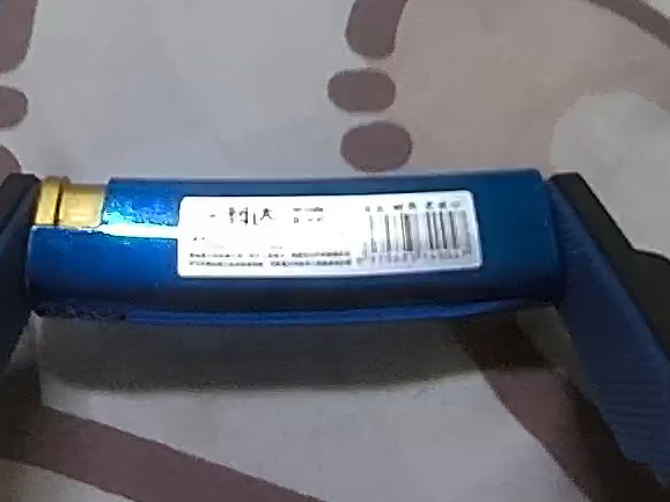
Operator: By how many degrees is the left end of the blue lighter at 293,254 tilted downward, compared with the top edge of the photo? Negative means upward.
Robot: 2
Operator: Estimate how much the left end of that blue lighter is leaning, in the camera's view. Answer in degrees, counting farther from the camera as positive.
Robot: -1
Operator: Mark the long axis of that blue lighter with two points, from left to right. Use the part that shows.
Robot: 26,250 and 559,232
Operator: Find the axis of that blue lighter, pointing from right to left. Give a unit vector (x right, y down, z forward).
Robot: [-1.00, 0.04, -0.08]
